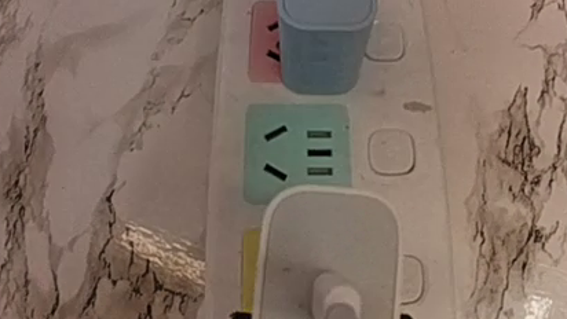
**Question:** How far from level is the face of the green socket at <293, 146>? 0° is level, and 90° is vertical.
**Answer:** 0 deg

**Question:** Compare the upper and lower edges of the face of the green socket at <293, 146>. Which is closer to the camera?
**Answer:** the lower edge

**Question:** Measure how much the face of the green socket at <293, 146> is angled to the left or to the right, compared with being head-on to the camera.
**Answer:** 0 deg

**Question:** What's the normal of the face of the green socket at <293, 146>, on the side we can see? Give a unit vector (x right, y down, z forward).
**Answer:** [-0.03, -0.28, -0.96]

